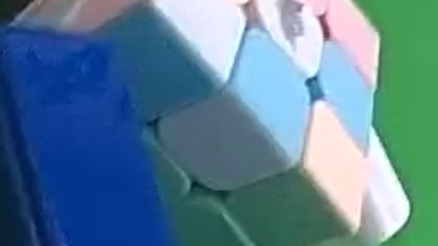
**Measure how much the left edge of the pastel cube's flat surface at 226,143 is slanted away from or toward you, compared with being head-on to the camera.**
2° away from me

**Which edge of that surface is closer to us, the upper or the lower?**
The upper edge

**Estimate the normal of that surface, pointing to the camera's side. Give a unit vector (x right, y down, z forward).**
x=-0.04, y=0.65, z=-0.76

